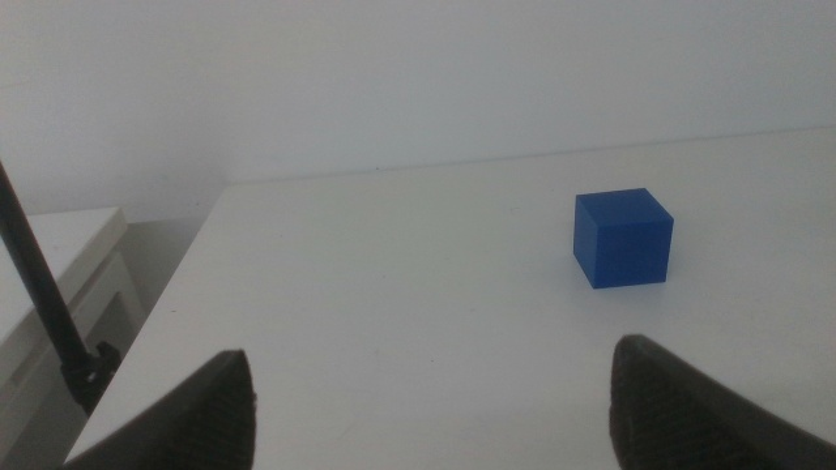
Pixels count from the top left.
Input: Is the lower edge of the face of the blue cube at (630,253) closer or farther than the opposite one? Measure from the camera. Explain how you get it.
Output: Normal (right, down, forward): (0.06, 0.55, -0.84)
Result: farther
